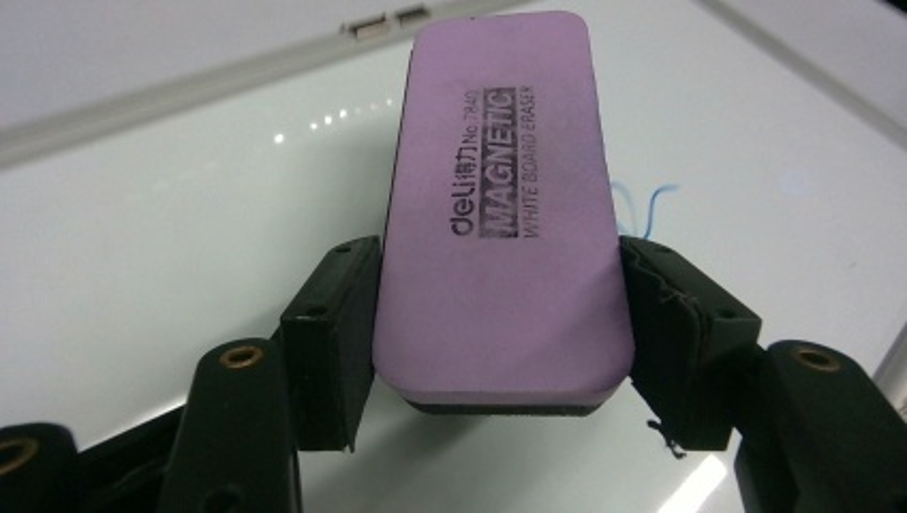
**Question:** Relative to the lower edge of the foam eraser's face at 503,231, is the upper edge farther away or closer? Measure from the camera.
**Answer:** farther away

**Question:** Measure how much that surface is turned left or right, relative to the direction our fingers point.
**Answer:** 6° left

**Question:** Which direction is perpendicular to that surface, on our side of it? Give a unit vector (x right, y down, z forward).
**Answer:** [-0.08, -0.44, -0.90]

